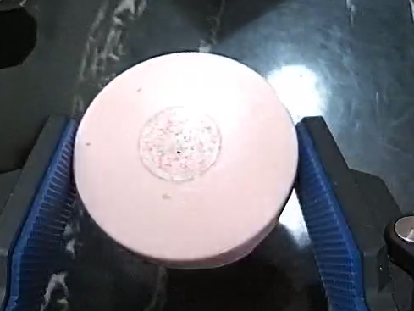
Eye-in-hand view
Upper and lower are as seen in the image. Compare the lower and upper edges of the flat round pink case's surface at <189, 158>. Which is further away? The upper edge
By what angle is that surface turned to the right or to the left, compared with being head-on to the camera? 7 degrees to the left
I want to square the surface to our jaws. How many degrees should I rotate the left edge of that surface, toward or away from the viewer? Turn it 7 degrees toward the viewer
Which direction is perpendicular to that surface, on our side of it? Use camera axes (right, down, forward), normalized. [-0.09, -0.32, -0.94]
